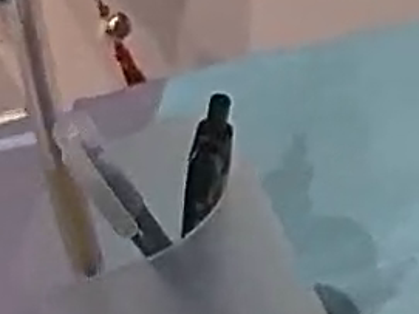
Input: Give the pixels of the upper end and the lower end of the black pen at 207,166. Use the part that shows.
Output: 223,95 and 192,237
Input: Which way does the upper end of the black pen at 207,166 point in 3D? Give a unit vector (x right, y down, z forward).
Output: (0.19, -0.85, -0.49)
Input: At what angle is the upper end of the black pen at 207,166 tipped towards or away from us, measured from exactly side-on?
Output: 30 deg towards us
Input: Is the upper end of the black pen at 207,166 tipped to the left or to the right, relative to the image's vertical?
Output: to the right
